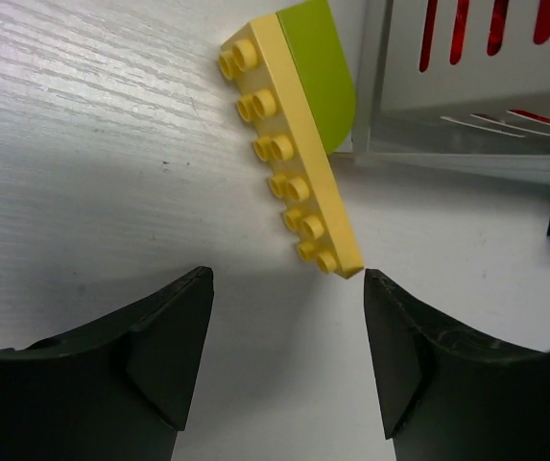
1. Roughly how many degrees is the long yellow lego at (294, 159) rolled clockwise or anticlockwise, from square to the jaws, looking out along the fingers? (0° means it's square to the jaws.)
anticlockwise by 21°
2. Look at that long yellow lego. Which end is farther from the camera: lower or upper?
the lower end
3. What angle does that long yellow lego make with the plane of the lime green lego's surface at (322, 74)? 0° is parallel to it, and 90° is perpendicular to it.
0°
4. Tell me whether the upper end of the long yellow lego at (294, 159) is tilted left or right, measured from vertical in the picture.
left
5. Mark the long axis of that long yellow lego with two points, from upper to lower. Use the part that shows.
(245, 23) and (338, 280)
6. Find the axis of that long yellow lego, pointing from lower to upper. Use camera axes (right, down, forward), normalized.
x=-0.36, y=-0.86, z=-0.36
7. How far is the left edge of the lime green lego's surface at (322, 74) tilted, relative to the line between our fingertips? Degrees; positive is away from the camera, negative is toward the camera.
-28
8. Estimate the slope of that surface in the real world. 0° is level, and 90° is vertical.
1°
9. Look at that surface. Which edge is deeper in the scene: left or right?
the right edge
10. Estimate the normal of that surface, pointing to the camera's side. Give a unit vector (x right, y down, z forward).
x=0.40, y=0.20, z=-0.90
